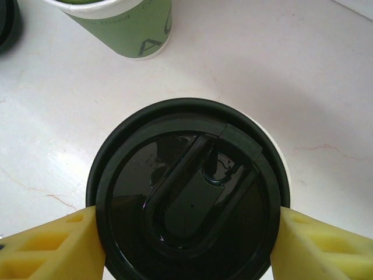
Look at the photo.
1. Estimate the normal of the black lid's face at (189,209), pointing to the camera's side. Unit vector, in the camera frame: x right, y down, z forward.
x=-0.01, y=0.00, z=-1.00
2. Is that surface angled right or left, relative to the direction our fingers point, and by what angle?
0°.
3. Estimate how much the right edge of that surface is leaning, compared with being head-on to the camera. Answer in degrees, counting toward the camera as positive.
0
